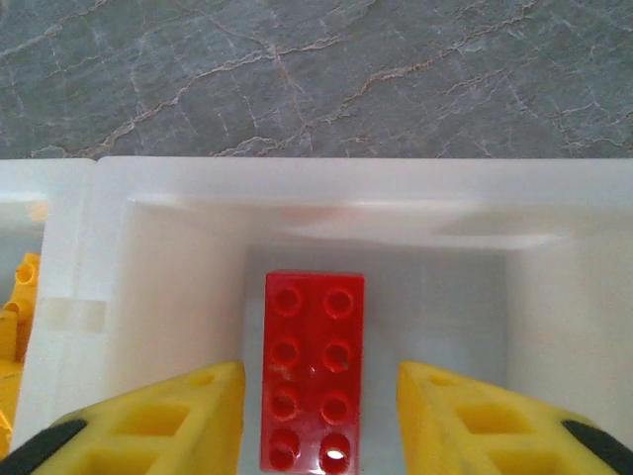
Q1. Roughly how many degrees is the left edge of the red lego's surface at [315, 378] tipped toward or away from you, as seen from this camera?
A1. 3 degrees away

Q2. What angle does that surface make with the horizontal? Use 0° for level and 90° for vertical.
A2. 9 degrees

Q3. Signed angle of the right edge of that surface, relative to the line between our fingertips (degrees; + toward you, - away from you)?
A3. 2

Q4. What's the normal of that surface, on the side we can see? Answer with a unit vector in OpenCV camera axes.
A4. [-0.04, -0.06, -1.00]

